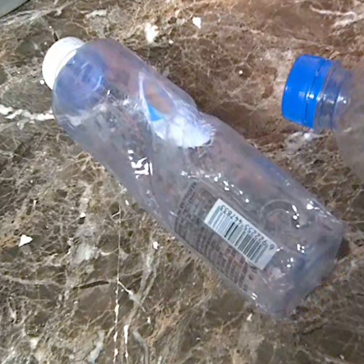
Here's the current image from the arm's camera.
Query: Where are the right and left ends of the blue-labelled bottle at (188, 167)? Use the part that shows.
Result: (319, 283) and (52, 46)
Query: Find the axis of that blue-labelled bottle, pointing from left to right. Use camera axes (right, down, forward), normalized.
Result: (0.68, 0.58, -0.46)
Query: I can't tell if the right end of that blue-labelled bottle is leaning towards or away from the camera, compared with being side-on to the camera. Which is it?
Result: towards the camera
